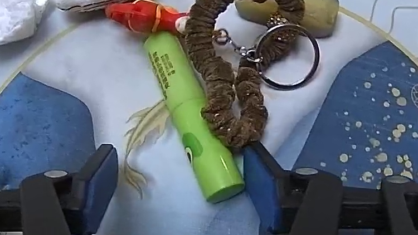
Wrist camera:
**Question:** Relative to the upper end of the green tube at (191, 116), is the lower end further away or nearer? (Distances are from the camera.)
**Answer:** nearer

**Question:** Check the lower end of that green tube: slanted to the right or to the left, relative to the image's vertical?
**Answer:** right

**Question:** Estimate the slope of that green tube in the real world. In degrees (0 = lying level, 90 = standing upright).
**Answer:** 2 deg

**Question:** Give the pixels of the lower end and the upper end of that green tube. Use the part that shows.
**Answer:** (226, 199) and (157, 32)

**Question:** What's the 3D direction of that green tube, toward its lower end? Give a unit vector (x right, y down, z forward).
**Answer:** x=0.36, y=0.82, z=-0.45

